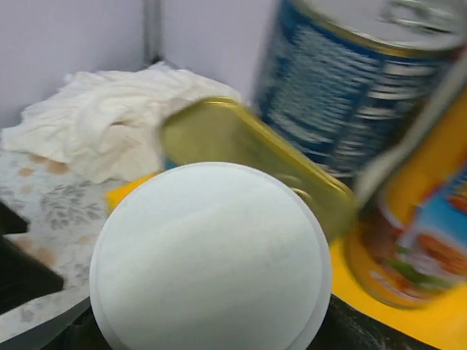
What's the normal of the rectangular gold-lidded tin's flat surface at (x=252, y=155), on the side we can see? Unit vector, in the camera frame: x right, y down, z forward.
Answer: [0.18, -0.62, -0.76]
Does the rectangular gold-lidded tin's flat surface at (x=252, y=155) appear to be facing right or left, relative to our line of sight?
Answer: right
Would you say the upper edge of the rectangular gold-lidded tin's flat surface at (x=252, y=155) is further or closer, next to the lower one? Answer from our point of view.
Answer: further
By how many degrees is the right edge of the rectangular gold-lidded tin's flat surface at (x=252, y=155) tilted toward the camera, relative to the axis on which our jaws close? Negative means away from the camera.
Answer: -9
